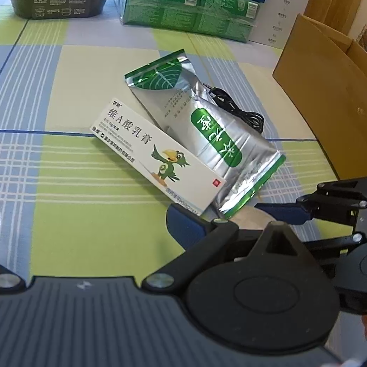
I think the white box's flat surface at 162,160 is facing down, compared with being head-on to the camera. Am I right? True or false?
false
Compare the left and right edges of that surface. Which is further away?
left
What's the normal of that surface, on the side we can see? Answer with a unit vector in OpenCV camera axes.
[-0.08, -0.08, -0.99]
